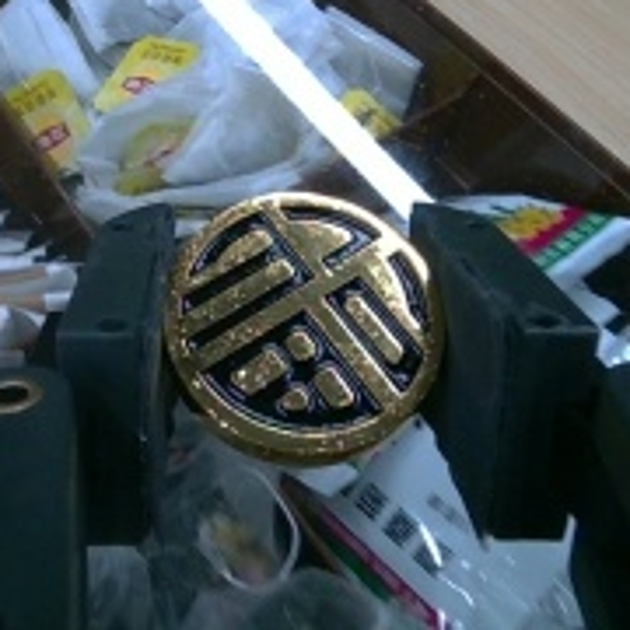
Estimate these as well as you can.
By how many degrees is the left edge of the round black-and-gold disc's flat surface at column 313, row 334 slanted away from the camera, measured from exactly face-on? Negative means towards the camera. -3
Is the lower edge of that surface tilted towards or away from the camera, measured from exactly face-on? Towards the camera
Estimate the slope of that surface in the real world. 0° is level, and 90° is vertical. 7 degrees
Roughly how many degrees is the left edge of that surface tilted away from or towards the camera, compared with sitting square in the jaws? Away from the camera by 3 degrees
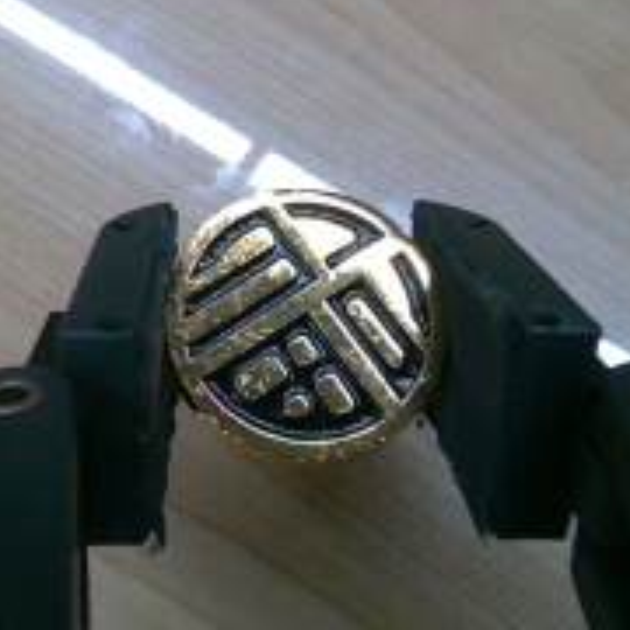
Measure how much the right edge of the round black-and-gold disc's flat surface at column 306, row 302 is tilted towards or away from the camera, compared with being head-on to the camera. Away from the camera by 2 degrees
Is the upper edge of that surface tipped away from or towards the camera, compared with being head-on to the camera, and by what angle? Away from the camera by 13 degrees
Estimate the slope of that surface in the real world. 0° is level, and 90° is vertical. 4 degrees
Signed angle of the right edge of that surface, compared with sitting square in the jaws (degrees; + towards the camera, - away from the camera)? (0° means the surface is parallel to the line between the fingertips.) 4
